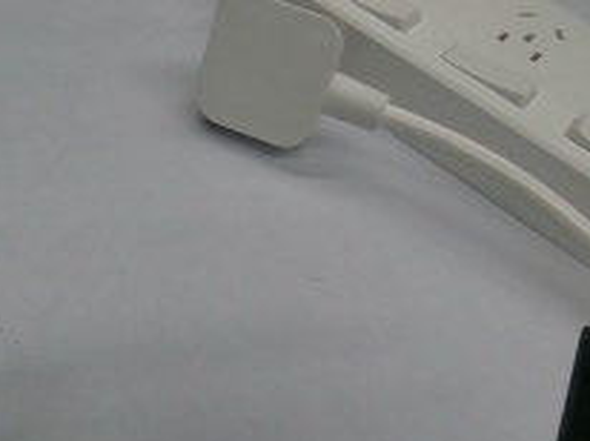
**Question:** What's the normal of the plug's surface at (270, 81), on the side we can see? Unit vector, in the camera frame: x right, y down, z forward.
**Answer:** (-0.12, 0.26, -0.96)

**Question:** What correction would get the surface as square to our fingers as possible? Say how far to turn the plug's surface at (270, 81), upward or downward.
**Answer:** turn it 9 deg up

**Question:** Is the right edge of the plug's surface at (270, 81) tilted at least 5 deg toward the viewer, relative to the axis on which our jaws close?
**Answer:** yes

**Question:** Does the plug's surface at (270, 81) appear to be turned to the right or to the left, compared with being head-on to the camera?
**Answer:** left

